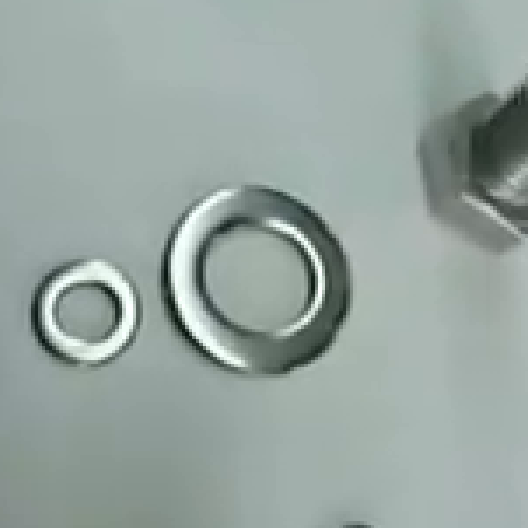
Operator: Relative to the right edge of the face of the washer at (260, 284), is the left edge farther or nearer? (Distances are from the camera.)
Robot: nearer
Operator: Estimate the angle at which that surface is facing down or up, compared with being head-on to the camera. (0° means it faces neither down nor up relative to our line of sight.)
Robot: up by 18°
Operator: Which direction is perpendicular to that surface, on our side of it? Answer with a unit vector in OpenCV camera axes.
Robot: (0.27, -0.33, -0.90)
